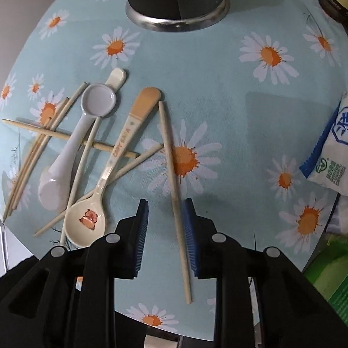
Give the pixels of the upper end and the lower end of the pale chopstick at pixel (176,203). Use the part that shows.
(160,100) and (189,304)

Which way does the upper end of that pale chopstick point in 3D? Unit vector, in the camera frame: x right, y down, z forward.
[-0.14, -0.99, -0.05]

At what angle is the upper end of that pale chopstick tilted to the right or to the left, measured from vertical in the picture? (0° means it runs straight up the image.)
Left by 8 degrees.

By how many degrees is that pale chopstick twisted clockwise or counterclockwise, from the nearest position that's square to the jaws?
CCW by 9 degrees.

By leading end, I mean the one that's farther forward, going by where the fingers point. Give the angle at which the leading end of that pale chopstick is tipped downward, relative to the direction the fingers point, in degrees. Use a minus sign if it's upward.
-73

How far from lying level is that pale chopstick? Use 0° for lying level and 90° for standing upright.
0 degrees.

